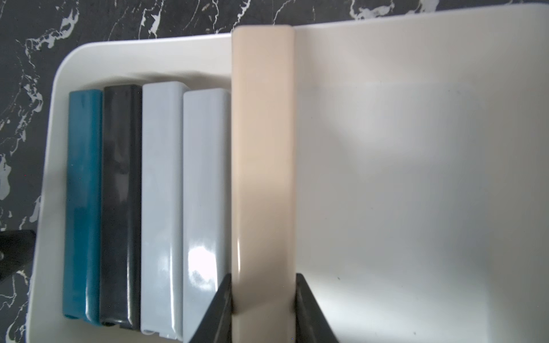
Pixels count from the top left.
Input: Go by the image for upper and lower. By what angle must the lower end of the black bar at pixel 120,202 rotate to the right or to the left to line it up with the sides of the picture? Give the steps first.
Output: Ends: lower 120,337; upper 120,81
Result: 0 deg
